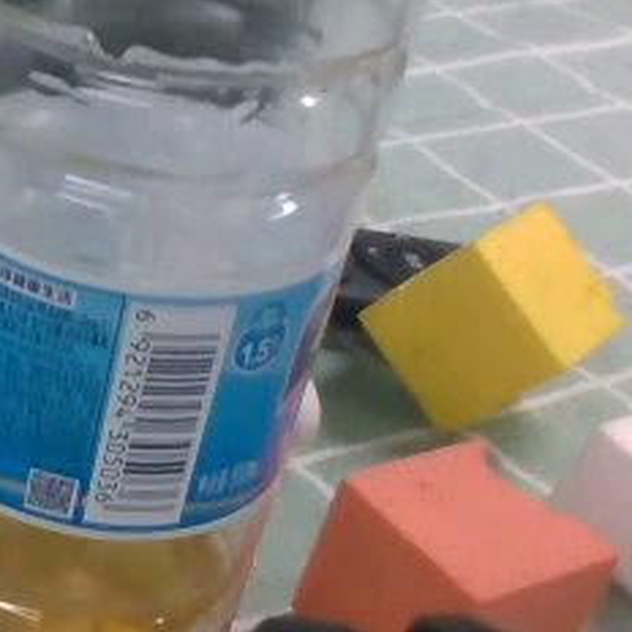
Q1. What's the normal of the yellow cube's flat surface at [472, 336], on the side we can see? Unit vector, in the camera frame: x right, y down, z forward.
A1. x=-0.59, y=0.13, z=-0.79

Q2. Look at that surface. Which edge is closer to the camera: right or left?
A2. the right edge

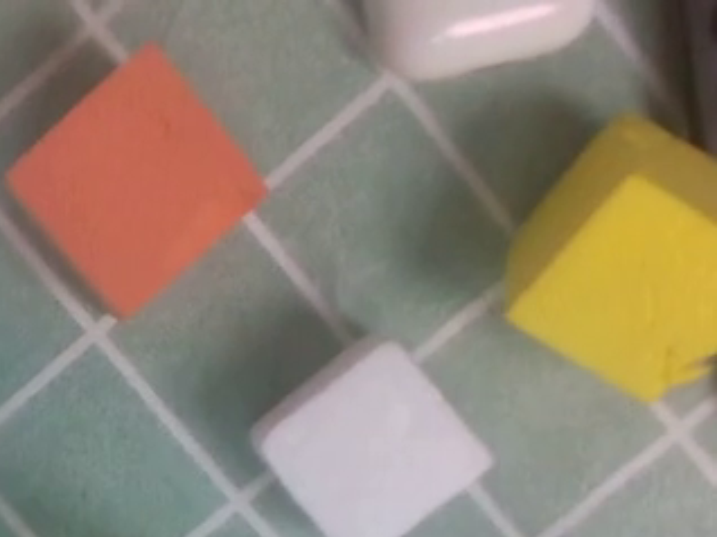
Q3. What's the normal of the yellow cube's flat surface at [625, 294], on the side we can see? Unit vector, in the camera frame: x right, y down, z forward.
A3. x=-0.13, y=0.47, z=-0.87

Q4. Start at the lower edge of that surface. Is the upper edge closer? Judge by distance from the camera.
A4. yes

